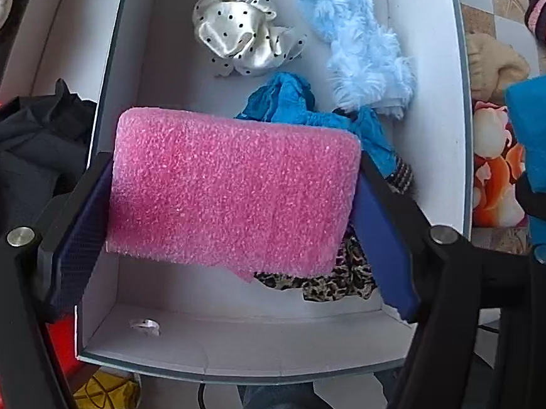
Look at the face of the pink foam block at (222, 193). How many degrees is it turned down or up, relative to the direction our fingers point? Up by 22°
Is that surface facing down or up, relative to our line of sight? Down
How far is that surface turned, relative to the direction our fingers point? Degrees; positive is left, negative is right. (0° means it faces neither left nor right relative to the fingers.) -2
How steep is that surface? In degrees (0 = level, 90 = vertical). 11°
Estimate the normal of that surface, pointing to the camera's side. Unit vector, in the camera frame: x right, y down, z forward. x=0.16, y=0.25, z=-0.95
